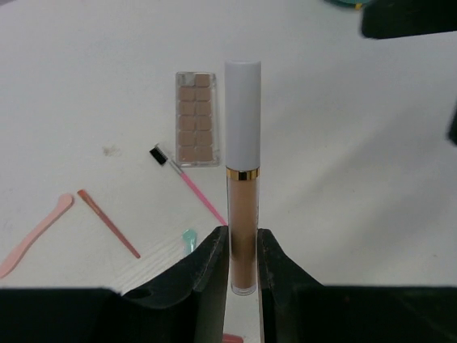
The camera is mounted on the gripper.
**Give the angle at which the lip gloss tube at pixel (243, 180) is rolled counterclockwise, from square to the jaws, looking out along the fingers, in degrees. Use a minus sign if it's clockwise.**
-1

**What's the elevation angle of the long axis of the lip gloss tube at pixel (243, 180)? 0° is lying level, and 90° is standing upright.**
41 degrees

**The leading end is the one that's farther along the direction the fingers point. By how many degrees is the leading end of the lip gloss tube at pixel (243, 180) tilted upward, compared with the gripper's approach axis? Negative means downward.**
64

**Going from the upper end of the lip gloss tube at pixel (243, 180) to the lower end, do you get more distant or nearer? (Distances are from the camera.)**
More distant

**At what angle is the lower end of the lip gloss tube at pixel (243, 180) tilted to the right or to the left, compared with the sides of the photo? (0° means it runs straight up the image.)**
0 degrees

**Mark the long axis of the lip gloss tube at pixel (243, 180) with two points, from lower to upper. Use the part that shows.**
(244, 294) and (242, 61)

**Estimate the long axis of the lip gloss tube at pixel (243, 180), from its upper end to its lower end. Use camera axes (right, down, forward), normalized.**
(0.02, 0.94, 0.33)

